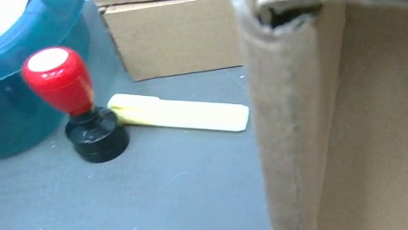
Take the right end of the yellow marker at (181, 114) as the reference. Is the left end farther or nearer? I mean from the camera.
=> farther
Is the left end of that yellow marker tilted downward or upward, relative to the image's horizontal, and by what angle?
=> 4° up
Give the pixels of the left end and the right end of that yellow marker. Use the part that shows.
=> (108, 109) and (248, 119)
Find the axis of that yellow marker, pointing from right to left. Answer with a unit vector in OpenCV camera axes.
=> [-0.95, -0.04, 0.30]
